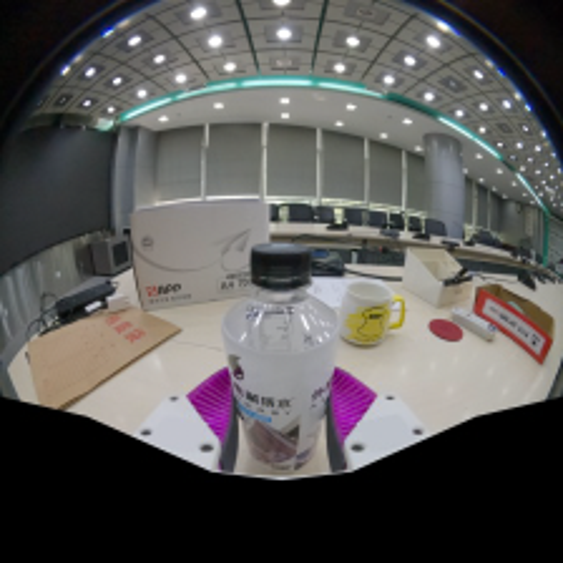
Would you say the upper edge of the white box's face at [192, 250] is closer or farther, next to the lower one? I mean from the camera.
Closer.

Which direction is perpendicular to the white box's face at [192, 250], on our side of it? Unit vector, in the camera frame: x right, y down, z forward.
[0.43, 0.32, -0.85]

